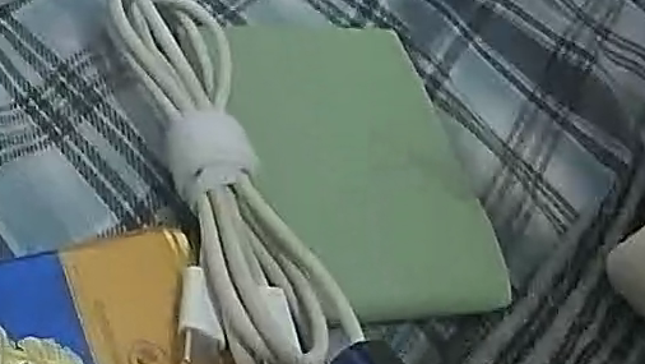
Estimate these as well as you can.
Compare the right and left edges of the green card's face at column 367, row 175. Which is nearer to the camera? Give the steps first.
Normal (right, down, forward): [0.30, -0.65, -0.70]
Result: left
